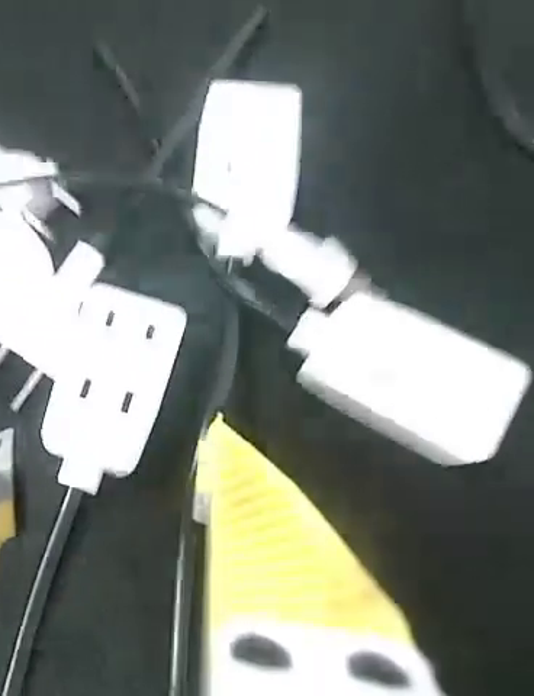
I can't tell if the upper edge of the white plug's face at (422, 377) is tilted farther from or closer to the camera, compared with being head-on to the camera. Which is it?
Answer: farther
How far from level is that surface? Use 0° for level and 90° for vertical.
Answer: 11°
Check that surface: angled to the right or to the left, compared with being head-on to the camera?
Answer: right
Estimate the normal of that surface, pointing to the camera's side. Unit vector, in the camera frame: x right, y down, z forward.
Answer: [0.07, -0.39, -0.92]
